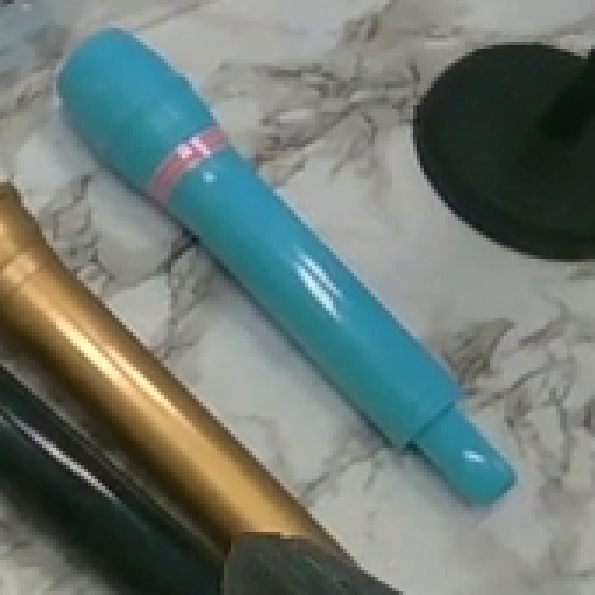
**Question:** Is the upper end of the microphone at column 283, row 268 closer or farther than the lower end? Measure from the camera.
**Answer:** Farther

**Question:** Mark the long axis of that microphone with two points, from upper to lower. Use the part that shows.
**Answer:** column 76, row 48 and column 499, row 498

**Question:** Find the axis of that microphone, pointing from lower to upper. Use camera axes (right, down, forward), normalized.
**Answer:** [-0.67, -0.73, 0.13]

